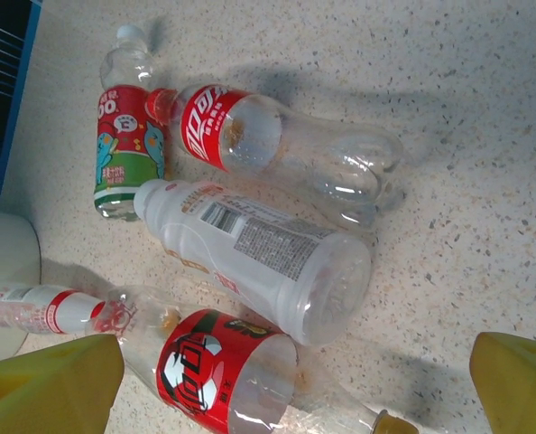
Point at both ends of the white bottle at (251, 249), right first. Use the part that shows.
(359, 307) and (139, 188)
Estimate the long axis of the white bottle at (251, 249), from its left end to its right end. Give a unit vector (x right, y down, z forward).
(0.73, 0.33, -0.60)
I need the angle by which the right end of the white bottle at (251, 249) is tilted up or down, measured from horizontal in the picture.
down by 28°
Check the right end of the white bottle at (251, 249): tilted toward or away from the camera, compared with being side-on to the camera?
toward the camera
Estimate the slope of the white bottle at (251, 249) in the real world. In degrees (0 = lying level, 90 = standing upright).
0°
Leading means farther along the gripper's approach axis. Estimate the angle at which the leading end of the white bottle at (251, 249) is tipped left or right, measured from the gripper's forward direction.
left by 50°
